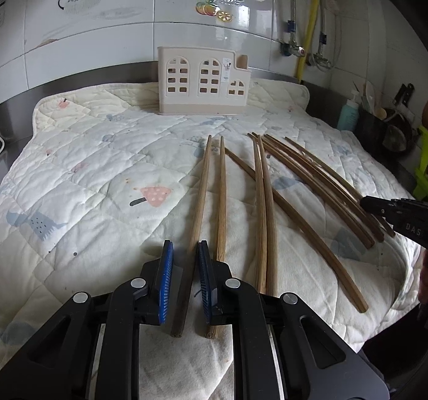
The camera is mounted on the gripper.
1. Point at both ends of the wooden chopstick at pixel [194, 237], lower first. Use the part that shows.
[175, 337] and [210, 135]
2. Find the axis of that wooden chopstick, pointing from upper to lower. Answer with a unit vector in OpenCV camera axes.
x=-0.06, y=0.67, z=-0.74
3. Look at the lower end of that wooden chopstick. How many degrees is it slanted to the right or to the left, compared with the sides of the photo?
Left by 10 deg
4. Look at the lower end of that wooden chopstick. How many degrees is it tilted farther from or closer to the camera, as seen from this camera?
Closer by 50 deg
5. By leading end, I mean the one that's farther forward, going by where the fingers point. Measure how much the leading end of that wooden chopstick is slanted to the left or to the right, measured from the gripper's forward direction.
Right by 11 deg
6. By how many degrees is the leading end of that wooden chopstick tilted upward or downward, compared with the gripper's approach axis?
Up by 28 deg
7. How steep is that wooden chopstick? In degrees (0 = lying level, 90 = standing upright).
1 deg
